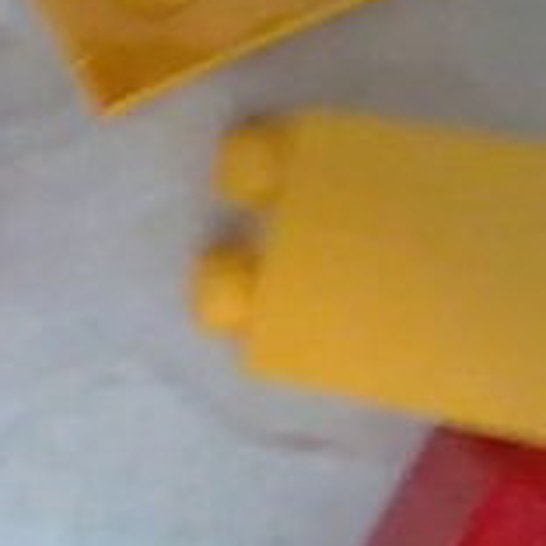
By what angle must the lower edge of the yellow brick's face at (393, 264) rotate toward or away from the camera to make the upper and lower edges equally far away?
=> Turn it 5 deg toward the camera.
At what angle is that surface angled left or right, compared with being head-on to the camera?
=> 10 deg right.
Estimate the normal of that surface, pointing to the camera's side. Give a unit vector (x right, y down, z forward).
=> (0.11, 0.09, -0.99)
